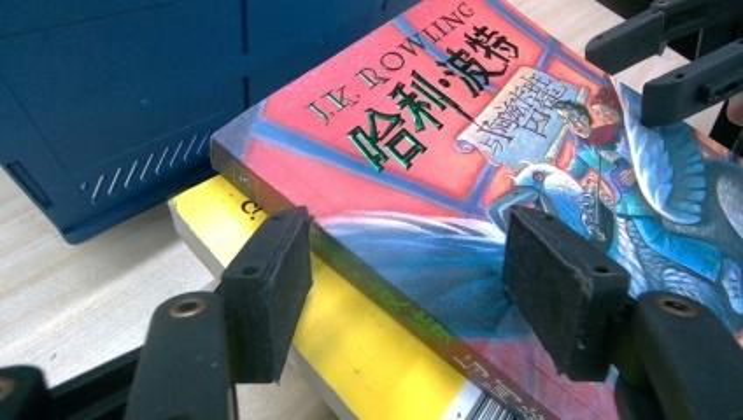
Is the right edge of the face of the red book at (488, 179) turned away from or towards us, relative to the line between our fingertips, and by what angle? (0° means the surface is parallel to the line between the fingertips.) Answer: Away from us by 13 degrees.
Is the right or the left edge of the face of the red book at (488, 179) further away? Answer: The right edge.
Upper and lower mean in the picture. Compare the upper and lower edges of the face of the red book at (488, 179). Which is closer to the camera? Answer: The lower edge.
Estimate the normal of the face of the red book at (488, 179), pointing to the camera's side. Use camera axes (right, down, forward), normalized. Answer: [0.23, -0.46, -0.86]
